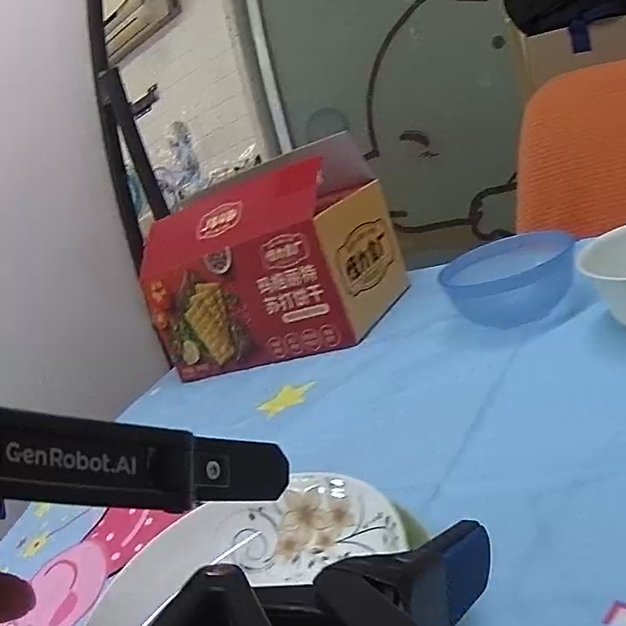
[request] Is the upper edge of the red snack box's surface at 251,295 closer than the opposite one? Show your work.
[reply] Normal (right, down, forward): [-0.48, 0.41, -0.77]
Result: Yep.
